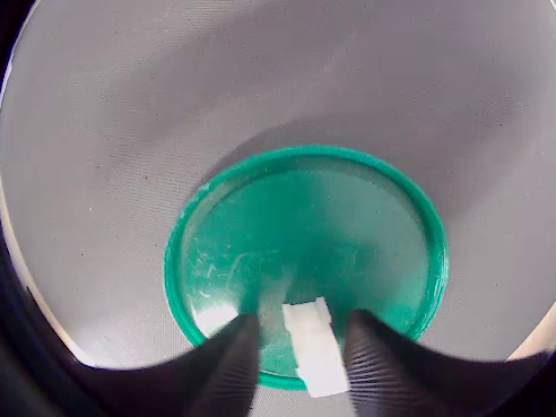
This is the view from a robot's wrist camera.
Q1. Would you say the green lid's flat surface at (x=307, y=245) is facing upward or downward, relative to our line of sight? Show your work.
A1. Normal (right, down, forward): [0.03, 0.19, -0.98]
Result: down

